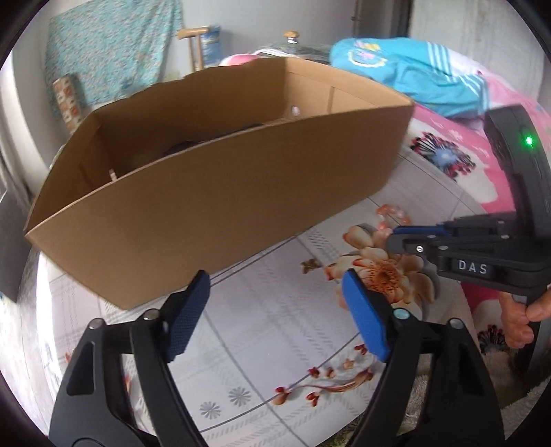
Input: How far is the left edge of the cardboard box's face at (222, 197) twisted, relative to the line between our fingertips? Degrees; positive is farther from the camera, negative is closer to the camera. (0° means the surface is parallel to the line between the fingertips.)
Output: -30
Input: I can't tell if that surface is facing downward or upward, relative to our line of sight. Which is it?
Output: Down.
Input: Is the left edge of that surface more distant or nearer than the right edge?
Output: Nearer.
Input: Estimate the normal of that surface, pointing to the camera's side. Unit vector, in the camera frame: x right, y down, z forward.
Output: x=0.49, y=0.72, z=-0.49
